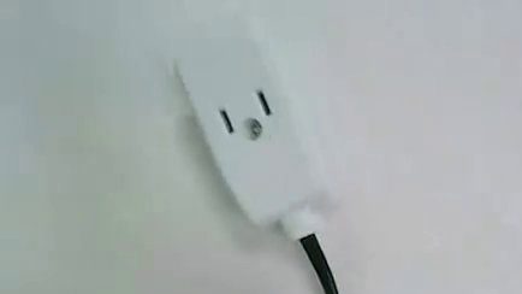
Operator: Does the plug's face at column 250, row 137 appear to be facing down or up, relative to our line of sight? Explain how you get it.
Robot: Normal (right, down, forward): [-0.34, -0.14, -0.93]
Result: up
